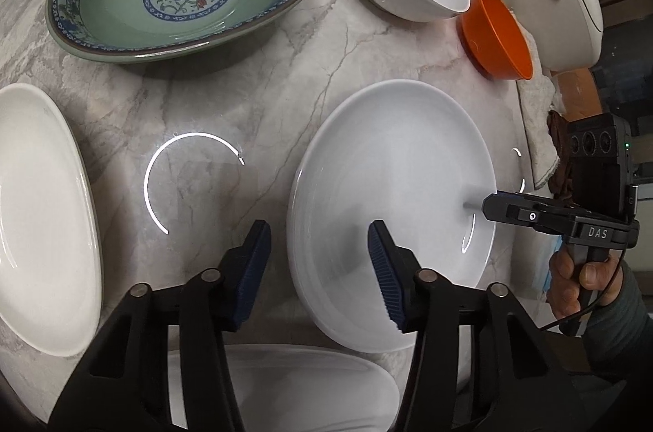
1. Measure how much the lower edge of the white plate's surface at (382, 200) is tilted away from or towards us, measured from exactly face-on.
away from us by 3°
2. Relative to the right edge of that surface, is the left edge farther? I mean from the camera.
nope
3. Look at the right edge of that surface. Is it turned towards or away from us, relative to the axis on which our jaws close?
away from us
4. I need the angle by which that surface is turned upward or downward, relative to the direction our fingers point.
upward by 21°
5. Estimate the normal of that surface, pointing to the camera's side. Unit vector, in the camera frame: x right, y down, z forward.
(0.36, 0.10, -0.93)
